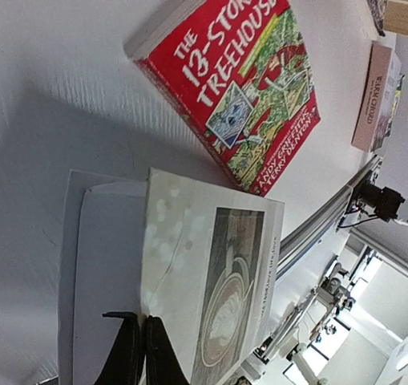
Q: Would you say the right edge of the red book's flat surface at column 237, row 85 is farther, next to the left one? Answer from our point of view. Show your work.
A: Normal (right, down, forward): [0.66, 0.46, -0.59]
Result: yes
